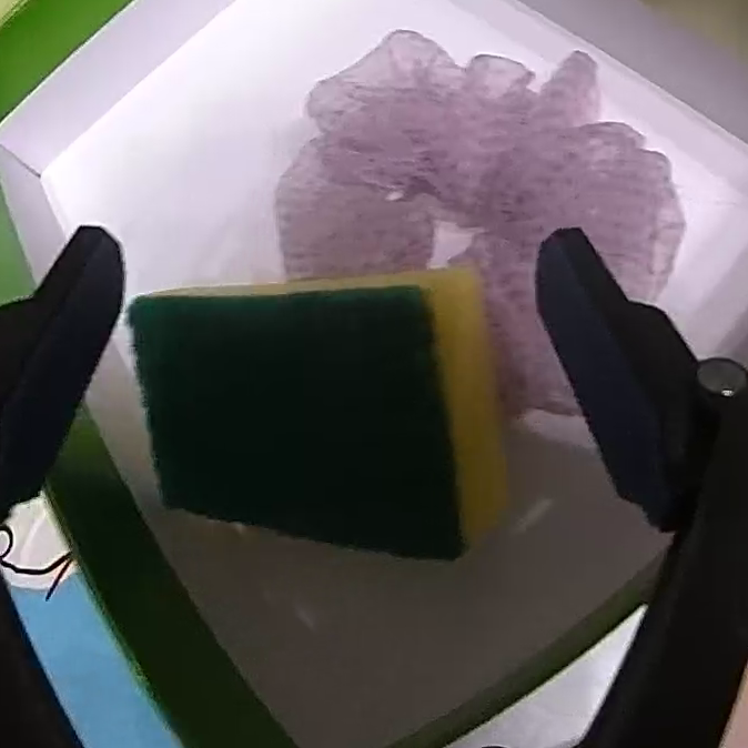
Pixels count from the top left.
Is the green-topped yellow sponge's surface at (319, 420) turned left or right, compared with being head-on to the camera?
left
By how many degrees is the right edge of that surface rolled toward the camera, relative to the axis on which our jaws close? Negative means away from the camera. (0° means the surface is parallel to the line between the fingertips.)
30
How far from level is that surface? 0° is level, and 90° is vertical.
24°
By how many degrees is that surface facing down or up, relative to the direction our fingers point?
up by 28°
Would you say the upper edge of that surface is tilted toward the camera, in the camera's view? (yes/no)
yes
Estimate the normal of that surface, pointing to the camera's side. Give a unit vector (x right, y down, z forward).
(-0.44, 0.20, -0.87)
